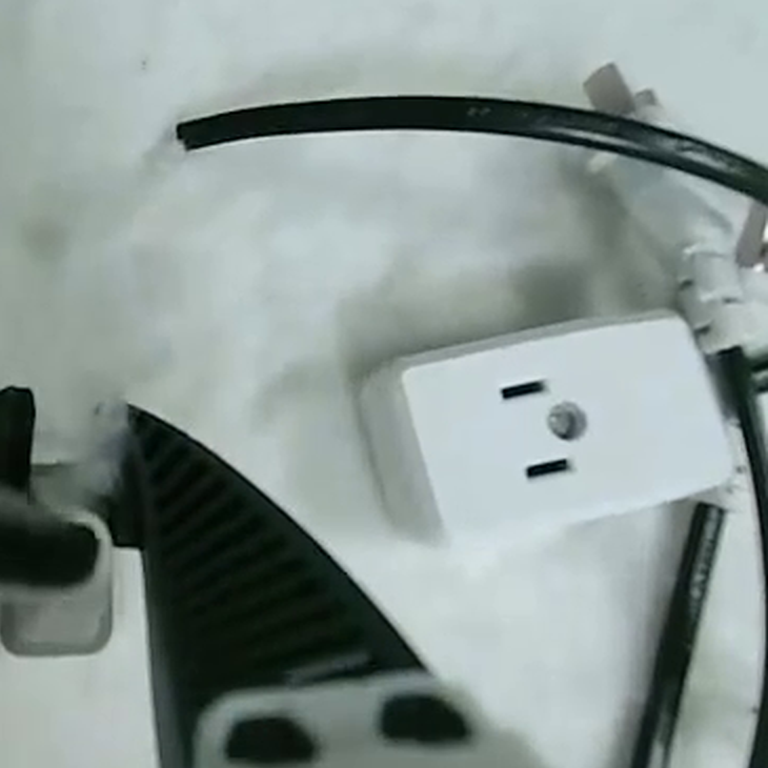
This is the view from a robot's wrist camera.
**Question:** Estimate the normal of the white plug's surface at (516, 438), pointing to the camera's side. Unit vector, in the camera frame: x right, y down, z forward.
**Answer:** [0.31, -0.14, -0.94]

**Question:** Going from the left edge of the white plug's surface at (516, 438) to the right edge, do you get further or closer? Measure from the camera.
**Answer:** Further.

